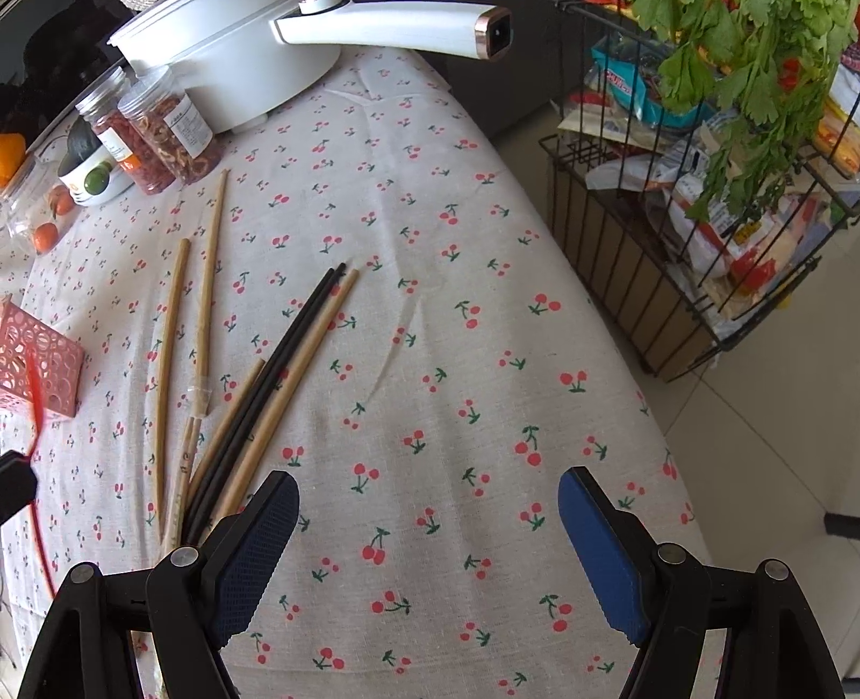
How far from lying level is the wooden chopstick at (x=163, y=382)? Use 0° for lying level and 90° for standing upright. 2 degrees
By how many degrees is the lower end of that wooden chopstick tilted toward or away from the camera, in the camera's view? Toward by 25 degrees
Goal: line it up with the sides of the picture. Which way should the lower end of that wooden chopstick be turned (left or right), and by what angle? Turn it right by 5 degrees
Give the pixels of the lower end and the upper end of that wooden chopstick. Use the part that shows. (x=162, y=528) and (x=187, y=238)
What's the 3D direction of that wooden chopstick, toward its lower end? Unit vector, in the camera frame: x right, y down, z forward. [0.17, 0.89, -0.42]
